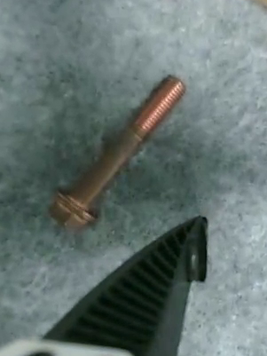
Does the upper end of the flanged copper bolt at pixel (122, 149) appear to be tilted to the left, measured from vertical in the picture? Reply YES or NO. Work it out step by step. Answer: Ends: upper (180, 80); lower (60, 223)
Result: NO
